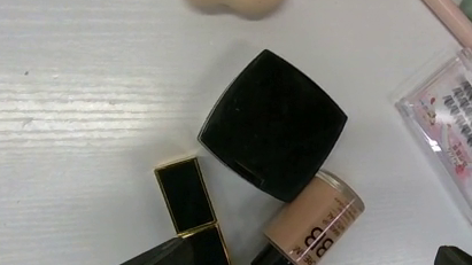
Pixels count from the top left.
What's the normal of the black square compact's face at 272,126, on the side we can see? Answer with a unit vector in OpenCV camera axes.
[0.15, -0.02, -0.99]

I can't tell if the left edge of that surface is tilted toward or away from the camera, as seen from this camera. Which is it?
toward

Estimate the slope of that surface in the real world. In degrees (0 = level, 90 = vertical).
0 deg

